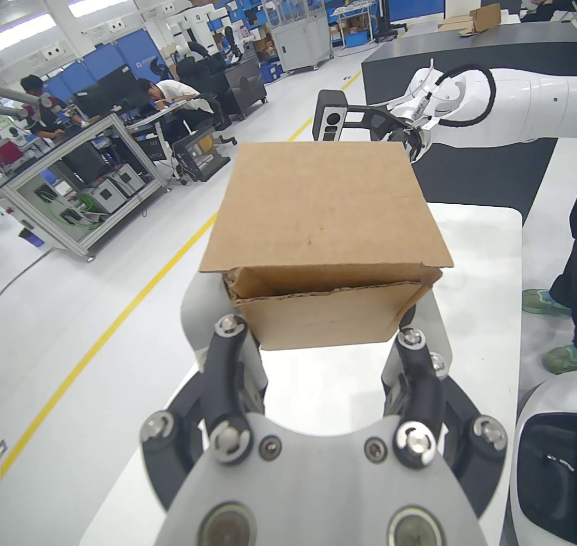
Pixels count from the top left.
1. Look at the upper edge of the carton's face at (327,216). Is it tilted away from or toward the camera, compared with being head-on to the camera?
away
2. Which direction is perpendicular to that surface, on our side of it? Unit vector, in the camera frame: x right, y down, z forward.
(-0.10, -0.56, -0.82)
